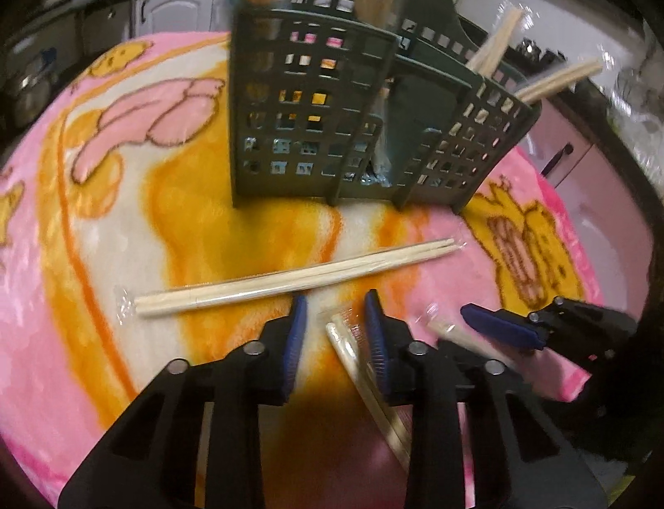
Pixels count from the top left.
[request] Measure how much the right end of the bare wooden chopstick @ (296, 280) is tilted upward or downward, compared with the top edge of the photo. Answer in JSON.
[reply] {"direction": "up", "degrees": 12}
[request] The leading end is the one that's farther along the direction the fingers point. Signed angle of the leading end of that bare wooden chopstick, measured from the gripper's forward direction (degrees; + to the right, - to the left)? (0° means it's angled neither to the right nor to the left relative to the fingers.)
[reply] 67
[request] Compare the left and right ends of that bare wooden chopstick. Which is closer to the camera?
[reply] Left
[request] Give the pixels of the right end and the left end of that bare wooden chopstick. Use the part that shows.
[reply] (458, 242) and (133, 308)
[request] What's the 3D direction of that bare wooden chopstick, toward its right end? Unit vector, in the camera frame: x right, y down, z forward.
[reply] (0.91, -0.17, 0.37)
